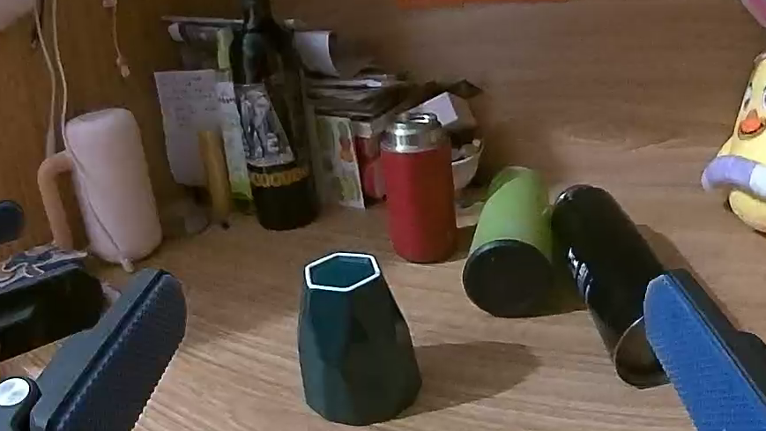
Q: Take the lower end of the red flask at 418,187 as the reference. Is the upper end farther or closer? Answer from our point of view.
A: Closer.
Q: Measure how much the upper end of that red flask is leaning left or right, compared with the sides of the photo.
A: 4° left.
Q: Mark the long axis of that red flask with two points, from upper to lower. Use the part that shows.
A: 413,112 and 424,262
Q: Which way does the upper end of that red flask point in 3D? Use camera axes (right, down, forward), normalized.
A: (-0.09, -0.92, -0.37)
